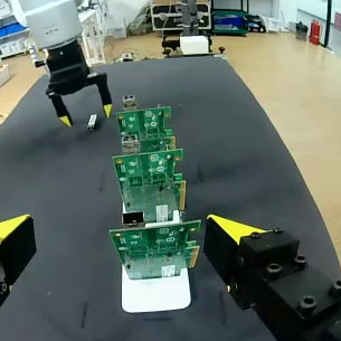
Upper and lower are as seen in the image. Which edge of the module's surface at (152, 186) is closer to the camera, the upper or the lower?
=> upper
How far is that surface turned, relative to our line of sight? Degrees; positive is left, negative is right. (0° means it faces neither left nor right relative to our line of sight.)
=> -5
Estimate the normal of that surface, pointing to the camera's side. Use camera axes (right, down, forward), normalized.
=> x=0.12, y=0.71, z=-0.69
